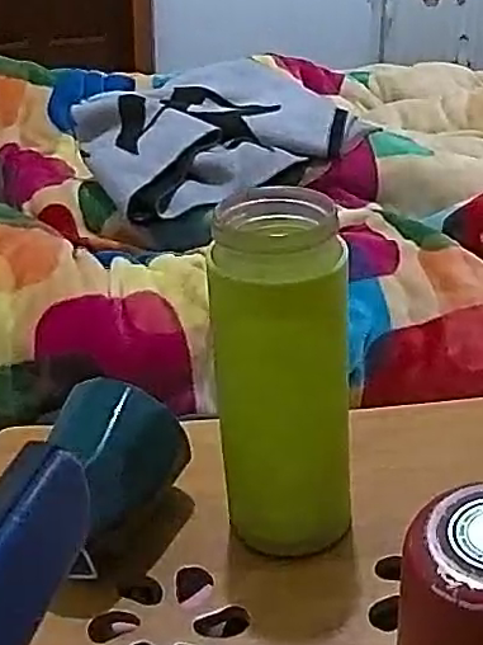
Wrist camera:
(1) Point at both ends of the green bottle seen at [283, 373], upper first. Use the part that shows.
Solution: [282, 187] and [288, 558]
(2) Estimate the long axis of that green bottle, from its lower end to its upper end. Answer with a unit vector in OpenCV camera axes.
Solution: [-0.03, -0.87, -0.49]
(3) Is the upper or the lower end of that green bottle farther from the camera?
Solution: Lower
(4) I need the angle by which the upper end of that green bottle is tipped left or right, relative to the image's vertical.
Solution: Left by 1°
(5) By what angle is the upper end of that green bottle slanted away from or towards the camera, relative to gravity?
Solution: Away by 2°
